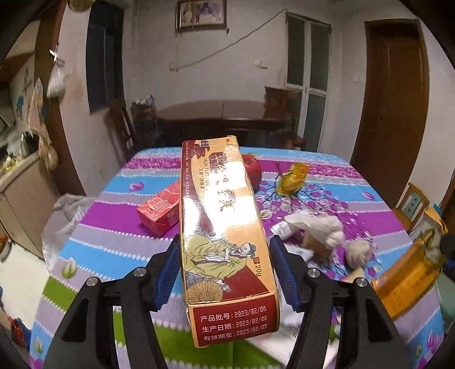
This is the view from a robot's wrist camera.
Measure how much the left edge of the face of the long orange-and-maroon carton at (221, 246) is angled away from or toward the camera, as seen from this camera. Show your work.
Normal (right, down, forward): x=0.10, y=-0.62, z=-0.77
Result: Toward by 4°
